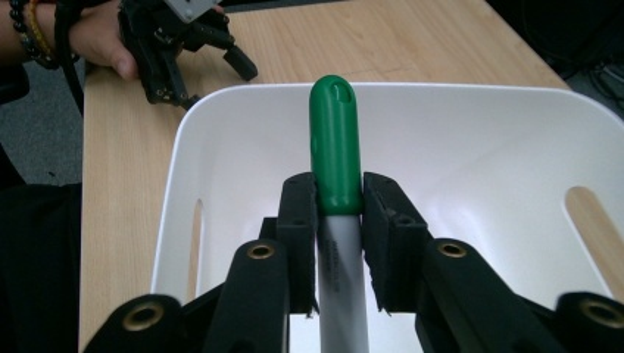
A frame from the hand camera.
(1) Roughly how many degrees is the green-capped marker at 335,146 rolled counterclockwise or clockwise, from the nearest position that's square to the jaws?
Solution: 3° counterclockwise
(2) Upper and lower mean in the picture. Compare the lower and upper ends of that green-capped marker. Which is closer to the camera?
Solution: the lower end
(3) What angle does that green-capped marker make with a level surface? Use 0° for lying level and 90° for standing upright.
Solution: 21°
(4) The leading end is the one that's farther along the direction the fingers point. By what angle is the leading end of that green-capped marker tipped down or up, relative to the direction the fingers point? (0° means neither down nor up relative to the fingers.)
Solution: 63° up
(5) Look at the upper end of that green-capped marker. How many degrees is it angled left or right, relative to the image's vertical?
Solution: 3° left
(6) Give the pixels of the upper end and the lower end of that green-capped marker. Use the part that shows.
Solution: 331,75 and 339,215
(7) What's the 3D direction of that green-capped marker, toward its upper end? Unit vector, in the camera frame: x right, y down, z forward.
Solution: [-0.04, -0.99, 0.16]
